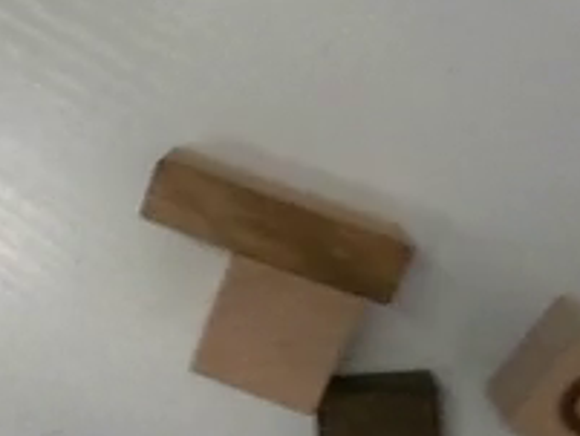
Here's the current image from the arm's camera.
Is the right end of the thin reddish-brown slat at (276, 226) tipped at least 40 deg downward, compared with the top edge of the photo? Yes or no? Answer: No.
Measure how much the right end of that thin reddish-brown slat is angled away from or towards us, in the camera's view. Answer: 2 deg towards us.
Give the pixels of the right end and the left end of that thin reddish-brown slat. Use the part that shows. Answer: (407, 274) and (150, 180)
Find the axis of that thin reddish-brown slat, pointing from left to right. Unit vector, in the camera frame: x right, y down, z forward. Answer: (0.94, 0.35, -0.03)
